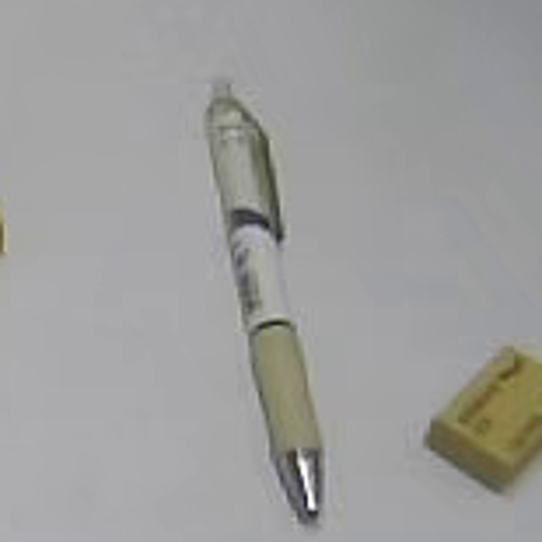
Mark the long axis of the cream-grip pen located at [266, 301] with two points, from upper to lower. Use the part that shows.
[226, 79] and [308, 523]

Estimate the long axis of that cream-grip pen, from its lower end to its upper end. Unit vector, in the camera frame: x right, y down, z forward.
[-0.14, -0.74, 0.66]

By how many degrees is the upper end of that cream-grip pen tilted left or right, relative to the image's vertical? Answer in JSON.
{"direction": "left", "degrees": 10}

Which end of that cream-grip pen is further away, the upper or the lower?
Upper.

